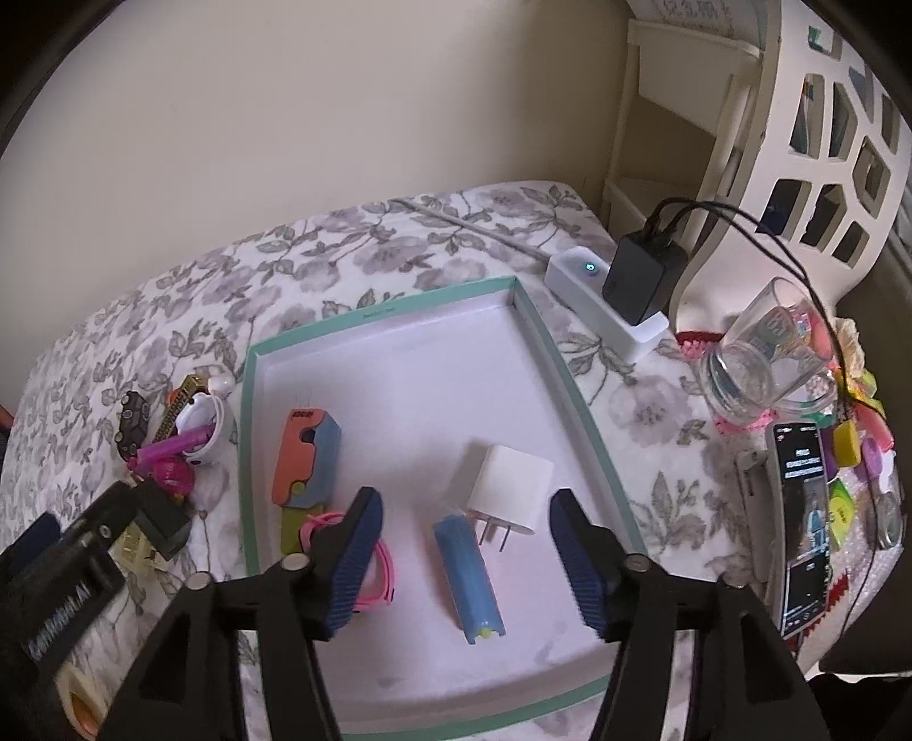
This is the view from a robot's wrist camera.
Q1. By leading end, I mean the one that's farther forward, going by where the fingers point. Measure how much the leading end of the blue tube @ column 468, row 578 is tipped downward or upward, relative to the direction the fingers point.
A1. upward by 47 degrees

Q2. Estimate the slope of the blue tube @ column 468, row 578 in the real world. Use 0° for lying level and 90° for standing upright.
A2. 1 degree

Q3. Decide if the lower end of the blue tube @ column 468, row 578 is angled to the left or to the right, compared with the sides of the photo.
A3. to the right

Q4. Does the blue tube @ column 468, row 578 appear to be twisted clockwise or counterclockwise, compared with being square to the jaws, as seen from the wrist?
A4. counterclockwise

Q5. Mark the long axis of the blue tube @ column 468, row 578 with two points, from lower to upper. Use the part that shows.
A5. column 486, row 640 and column 450, row 514

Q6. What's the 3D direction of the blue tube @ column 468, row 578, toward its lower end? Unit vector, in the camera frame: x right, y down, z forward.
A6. x=0.25, y=0.80, z=-0.54

